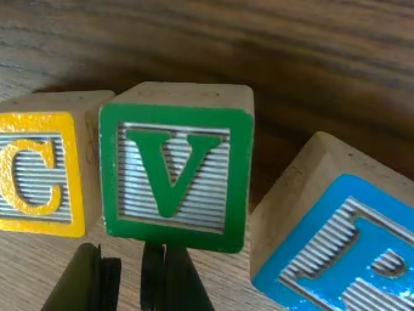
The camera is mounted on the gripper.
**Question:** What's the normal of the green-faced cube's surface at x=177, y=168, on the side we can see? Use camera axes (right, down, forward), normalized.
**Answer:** (-0.05, 0.32, -0.95)

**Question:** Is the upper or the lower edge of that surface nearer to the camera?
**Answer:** the upper edge

